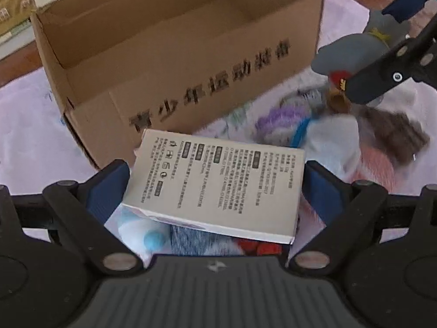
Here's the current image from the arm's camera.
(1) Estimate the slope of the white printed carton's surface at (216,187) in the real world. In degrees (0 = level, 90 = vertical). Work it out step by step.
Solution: Normal (right, down, forward): [-0.13, -0.40, -0.91]
Up: [-0.09, -0.51, -0.85]
Result: 7 degrees
